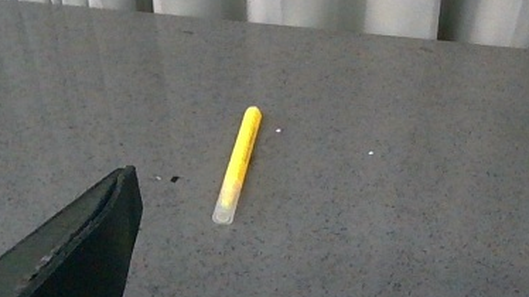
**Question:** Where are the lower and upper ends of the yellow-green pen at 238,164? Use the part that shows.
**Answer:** 220,224 and 255,106

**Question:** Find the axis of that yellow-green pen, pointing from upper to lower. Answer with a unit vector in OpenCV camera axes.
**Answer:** (-0.18, 0.69, -0.71)

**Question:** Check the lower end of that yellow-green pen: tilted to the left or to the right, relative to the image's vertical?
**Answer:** left

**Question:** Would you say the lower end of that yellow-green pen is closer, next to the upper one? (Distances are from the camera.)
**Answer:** yes

